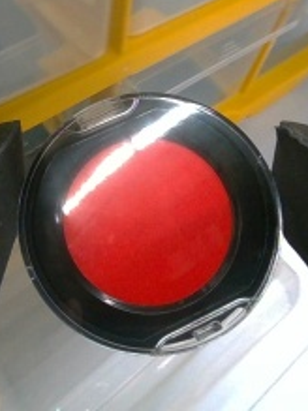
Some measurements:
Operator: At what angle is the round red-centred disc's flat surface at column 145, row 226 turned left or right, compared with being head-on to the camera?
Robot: right by 5°
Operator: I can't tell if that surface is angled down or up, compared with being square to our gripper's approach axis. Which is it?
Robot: up
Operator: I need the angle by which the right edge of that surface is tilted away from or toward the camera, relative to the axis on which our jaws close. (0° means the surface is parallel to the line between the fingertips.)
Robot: away from the camera by 2°
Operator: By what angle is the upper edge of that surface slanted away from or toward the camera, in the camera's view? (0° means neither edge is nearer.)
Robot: away from the camera by 6°
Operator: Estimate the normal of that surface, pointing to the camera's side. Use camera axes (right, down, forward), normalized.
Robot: (0.11, -0.16, -0.98)
